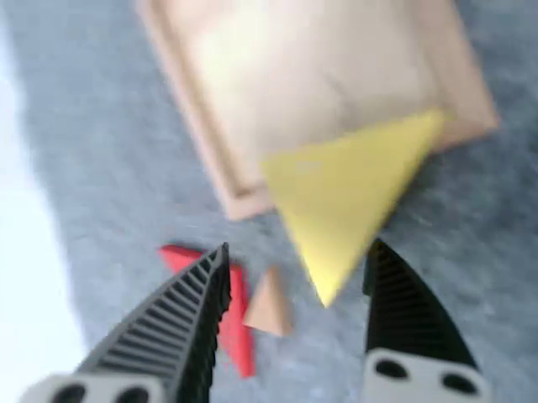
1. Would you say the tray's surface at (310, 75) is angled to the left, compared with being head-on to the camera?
Yes.
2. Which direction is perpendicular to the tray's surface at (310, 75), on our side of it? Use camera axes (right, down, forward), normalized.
x=-0.66, y=0.25, z=-0.71
